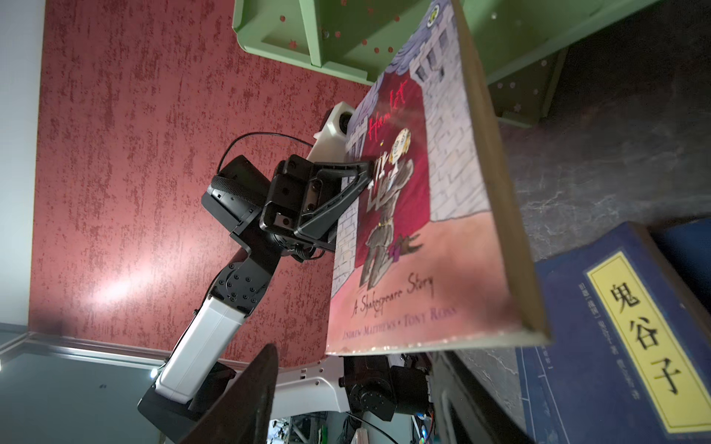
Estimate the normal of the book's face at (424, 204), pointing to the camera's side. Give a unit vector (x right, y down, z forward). [-0.88, -0.29, -0.37]
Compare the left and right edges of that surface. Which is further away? Left
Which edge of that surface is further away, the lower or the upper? Upper
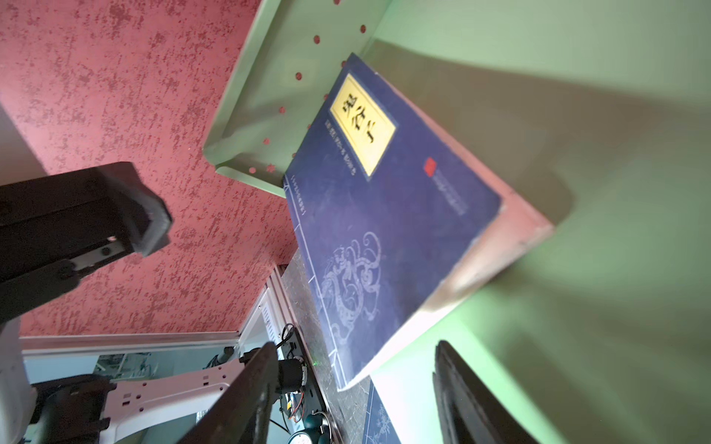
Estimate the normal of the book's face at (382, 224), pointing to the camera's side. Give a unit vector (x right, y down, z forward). [-0.77, -0.20, -0.60]
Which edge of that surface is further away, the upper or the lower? Upper
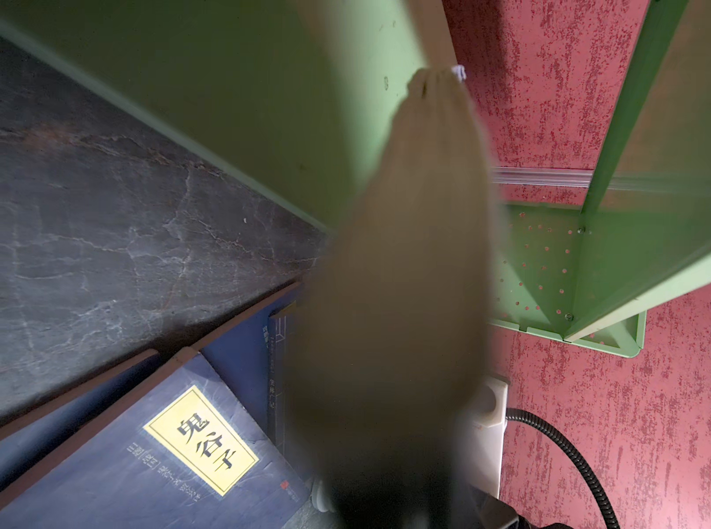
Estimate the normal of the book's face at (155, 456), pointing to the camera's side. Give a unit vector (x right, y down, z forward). [0.71, 0.20, -0.68]
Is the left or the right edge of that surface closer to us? Left
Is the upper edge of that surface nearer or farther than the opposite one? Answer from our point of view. Nearer
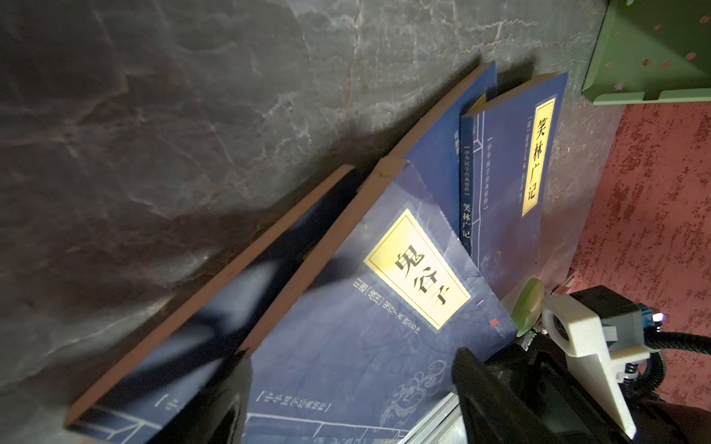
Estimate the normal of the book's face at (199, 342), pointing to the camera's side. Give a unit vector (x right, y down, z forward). [0.58, 0.25, -0.77]
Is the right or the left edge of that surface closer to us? Left
